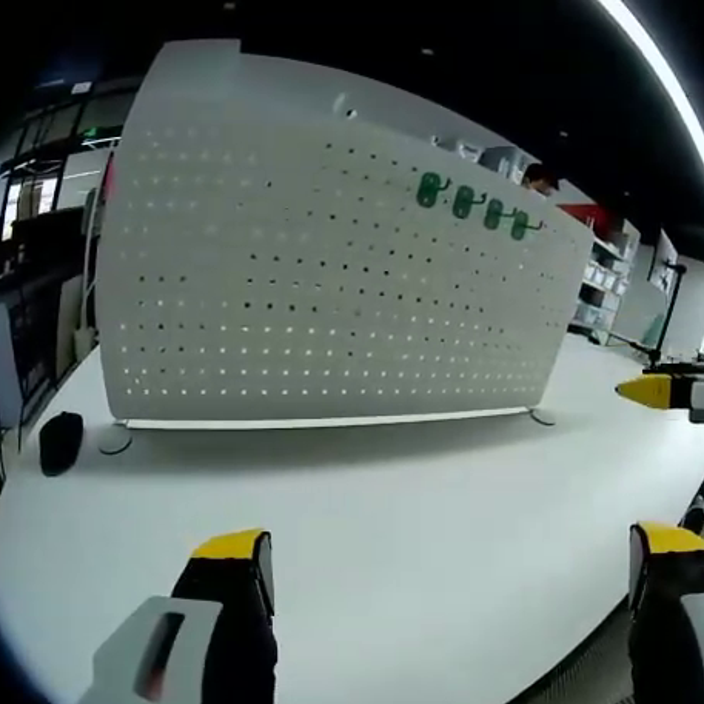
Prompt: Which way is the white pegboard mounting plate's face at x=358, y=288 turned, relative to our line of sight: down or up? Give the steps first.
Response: Normal (right, down, forward): (0.27, 0.36, -0.89)
Result: down

